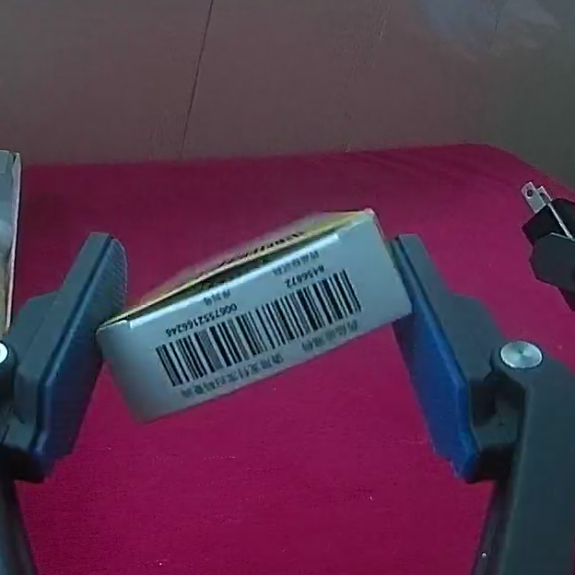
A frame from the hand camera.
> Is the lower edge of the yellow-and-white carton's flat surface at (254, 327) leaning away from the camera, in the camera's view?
Yes
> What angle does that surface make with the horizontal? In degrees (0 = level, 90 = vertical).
64°
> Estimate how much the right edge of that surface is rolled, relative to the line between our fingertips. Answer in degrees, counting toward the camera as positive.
-1
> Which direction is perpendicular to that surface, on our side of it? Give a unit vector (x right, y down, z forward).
(0.08, 0.23, -0.97)
